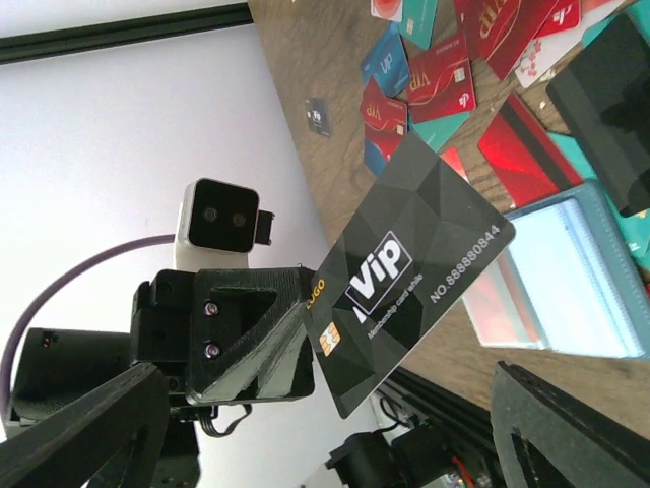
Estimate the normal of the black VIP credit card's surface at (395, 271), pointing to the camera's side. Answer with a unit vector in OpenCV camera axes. x=-0.79, y=-0.18, z=-0.58
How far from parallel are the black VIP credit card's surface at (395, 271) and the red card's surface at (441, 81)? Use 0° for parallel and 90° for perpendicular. 34°
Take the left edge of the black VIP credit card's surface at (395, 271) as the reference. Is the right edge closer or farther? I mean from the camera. closer
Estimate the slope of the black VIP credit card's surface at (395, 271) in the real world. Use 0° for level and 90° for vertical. 35°
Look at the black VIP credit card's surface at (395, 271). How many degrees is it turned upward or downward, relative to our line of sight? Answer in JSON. {"direction": "up", "degrees": 10}
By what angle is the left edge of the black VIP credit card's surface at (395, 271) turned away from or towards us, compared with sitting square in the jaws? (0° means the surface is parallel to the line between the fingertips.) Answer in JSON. {"direction": "away", "degrees": 52}
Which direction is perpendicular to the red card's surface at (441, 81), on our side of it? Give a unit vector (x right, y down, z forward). x=-0.91, y=0.30, z=-0.27
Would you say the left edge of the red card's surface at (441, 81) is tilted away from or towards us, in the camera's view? away
